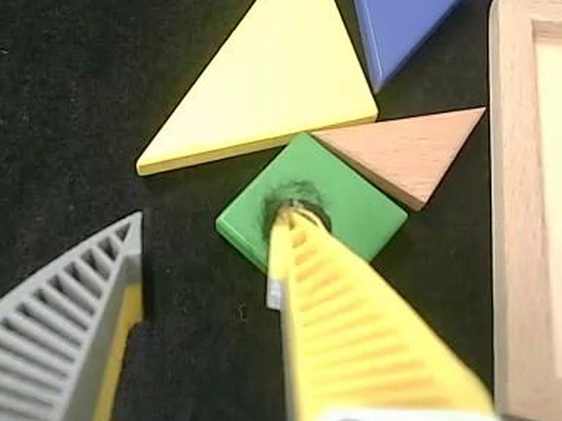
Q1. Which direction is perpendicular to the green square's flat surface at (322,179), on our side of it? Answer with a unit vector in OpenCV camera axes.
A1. x=0.12, y=-0.27, z=-0.96

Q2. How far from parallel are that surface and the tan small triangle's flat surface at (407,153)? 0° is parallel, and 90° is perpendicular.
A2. 5°

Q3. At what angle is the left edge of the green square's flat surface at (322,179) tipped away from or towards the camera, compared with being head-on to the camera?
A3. 11° towards

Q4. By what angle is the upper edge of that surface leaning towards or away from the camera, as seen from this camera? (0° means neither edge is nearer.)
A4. 19° away

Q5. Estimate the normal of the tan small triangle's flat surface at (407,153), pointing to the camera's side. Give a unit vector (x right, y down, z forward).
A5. x=0.18, y=-0.33, z=-0.93

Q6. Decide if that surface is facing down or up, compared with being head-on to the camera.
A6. up

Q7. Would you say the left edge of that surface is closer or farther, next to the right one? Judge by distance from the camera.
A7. closer

